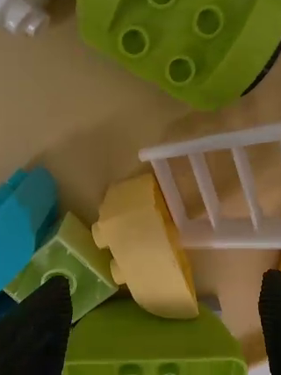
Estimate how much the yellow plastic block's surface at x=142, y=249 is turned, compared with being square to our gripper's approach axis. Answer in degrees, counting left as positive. 3
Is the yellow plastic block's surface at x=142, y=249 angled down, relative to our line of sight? Yep.
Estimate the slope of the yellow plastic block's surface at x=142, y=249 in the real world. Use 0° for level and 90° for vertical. 7 degrees.
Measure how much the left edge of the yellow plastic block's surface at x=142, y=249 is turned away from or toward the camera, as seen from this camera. 8 degrees away from the camera.
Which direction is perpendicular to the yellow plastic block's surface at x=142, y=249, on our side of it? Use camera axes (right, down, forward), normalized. x=-0.13, y=0.29, z=-0.95
